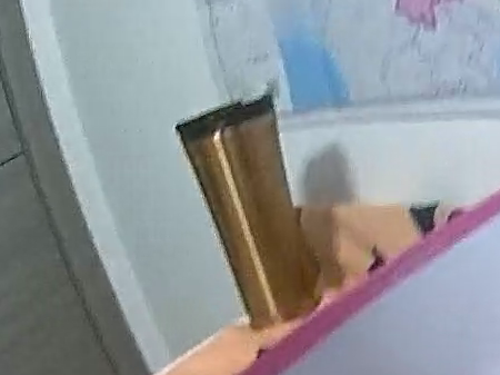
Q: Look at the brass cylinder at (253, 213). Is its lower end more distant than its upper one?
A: yes
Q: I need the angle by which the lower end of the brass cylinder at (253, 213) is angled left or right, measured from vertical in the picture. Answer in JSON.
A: {"direction": "right", "degrees": 19}
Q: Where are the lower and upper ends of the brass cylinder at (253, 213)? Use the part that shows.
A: (292, 320) and (218, 105)
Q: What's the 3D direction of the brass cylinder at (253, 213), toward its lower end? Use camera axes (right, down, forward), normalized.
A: [0.34, 0.91, 0.23]
